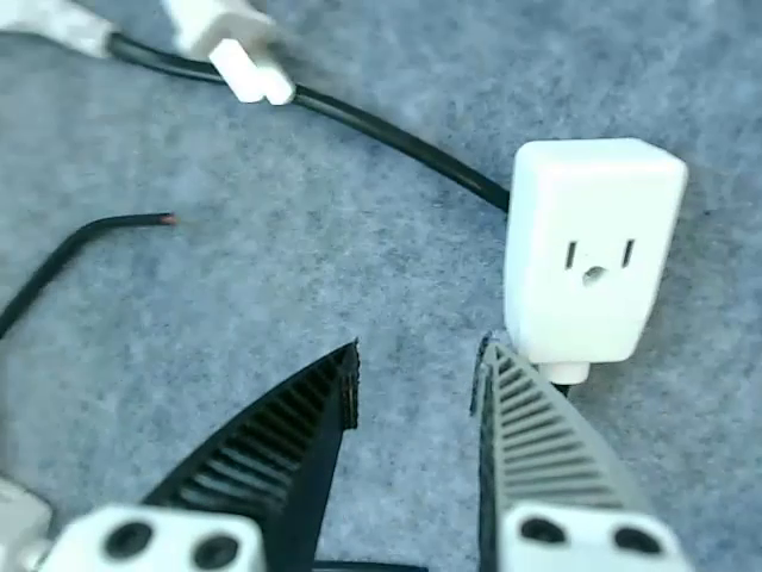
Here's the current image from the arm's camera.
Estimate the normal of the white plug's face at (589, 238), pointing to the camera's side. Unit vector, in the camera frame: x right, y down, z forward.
[-0.07, 0.40, -0.91]
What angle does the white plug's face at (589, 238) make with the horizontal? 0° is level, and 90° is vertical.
9 degrees
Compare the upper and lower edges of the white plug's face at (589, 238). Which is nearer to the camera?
the upper edge
